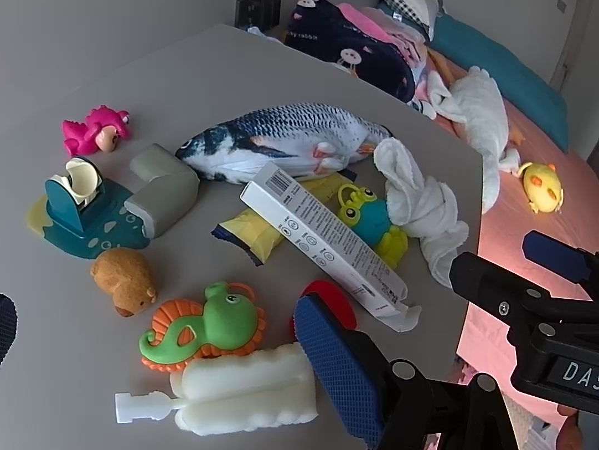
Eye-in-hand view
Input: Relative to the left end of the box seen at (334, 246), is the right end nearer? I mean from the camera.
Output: no
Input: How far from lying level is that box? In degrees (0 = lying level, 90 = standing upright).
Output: 13°
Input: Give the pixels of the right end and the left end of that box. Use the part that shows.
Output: (408, 320) and (254, 176)
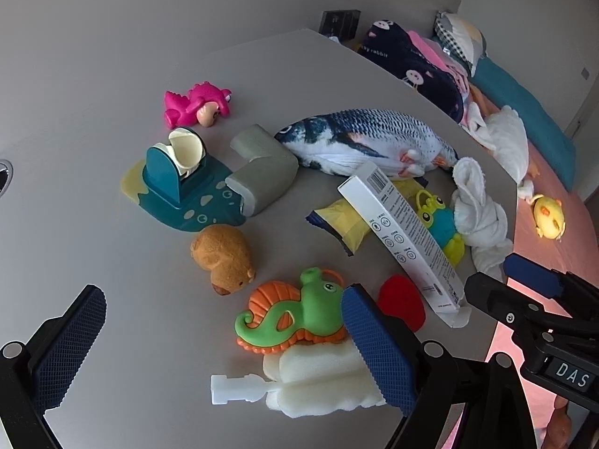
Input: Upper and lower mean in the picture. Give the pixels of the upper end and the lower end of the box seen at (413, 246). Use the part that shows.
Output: (352, 173) and (465, 325)
